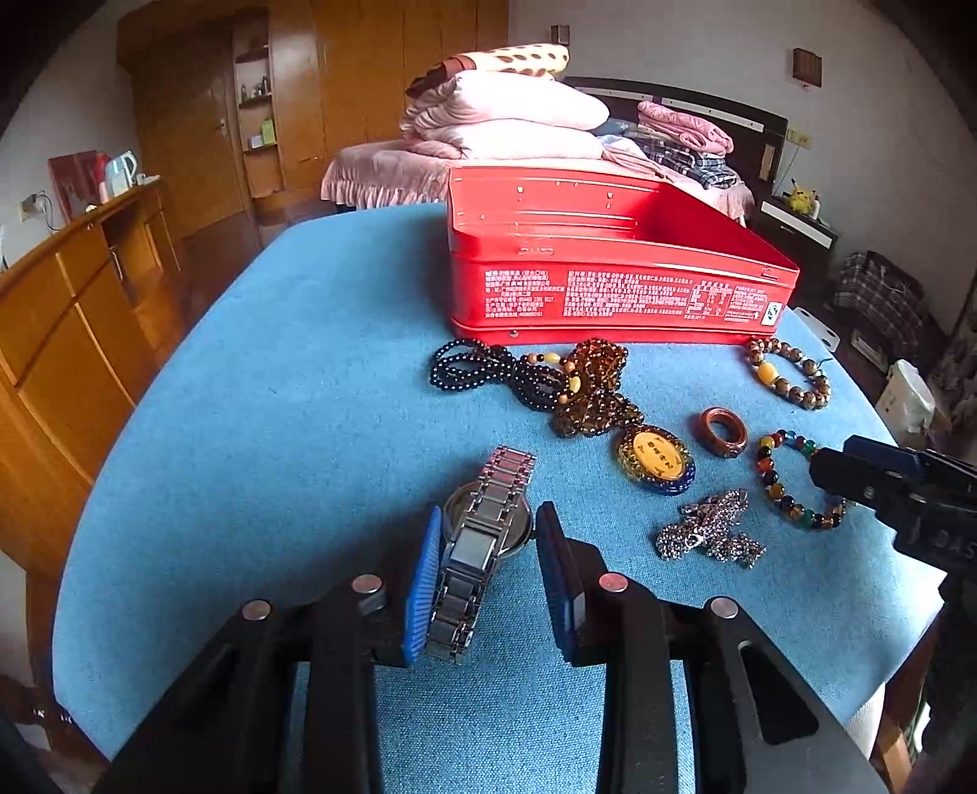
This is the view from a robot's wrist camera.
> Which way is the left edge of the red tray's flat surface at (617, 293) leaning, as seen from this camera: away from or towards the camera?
towards the camera
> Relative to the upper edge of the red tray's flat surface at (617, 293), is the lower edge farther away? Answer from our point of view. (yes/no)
yes
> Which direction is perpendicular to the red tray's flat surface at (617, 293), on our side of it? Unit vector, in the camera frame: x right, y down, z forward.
x=0.09, y=0.69, z=-0.72
